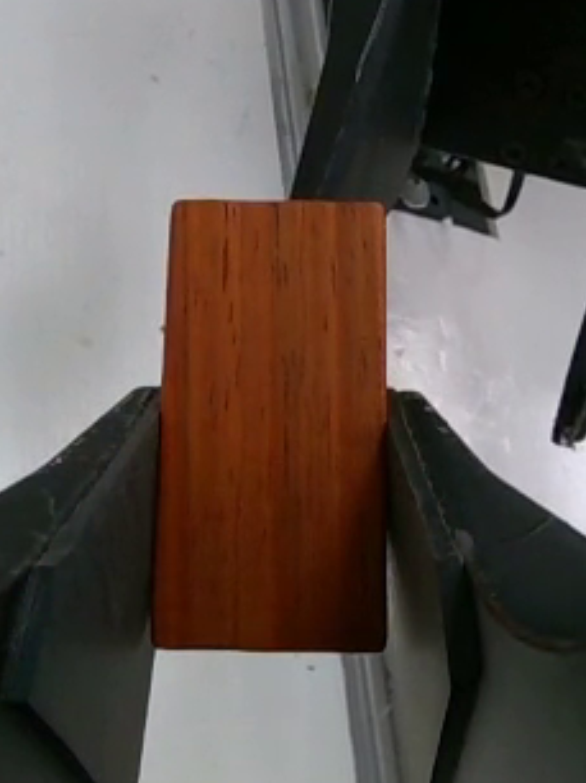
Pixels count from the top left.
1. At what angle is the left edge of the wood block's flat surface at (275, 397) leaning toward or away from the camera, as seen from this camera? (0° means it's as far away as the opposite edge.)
4 degrees away
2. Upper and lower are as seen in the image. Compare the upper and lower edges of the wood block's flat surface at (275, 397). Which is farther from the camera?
Upper
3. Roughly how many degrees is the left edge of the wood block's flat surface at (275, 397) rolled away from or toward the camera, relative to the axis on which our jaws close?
1 degree away
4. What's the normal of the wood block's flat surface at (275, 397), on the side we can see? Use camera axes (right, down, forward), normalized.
x=-0.05, y=-0.22, z=-0.97
